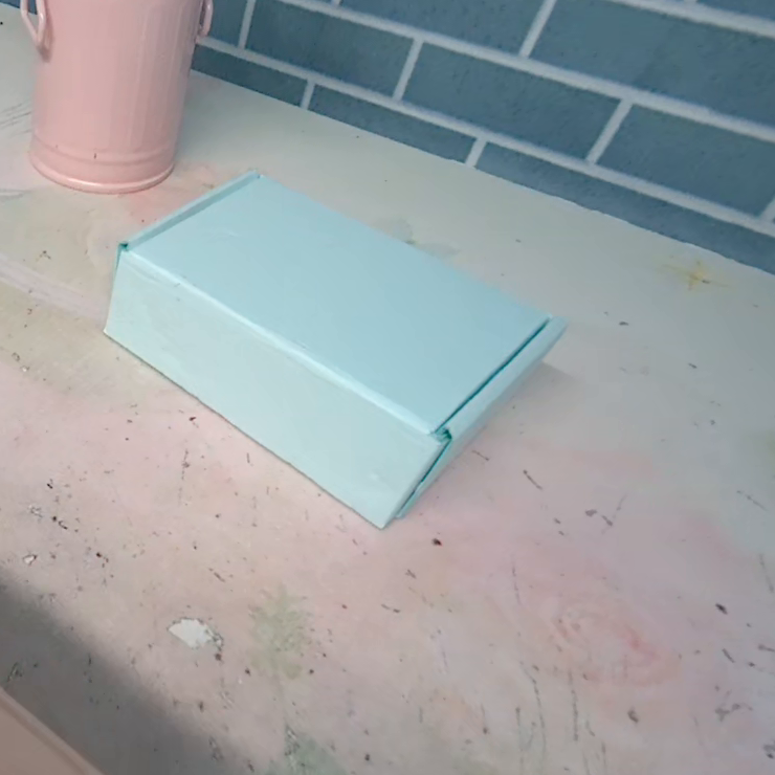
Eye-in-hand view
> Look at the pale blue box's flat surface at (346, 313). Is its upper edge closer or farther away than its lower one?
Farther away
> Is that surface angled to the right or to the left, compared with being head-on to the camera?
Right
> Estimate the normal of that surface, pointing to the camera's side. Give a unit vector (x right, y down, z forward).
x=0.36, y=-0.74, z=-0.57
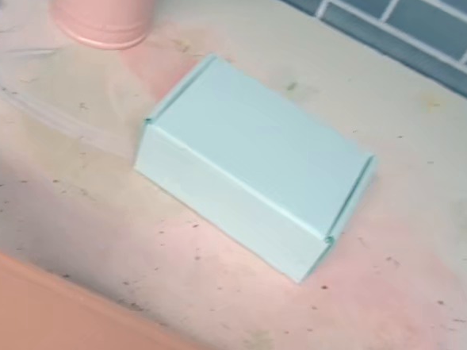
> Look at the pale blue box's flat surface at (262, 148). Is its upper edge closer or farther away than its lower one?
Farther away
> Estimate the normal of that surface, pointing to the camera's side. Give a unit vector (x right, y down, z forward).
x=0.33, y=-0.66, z=-0.68
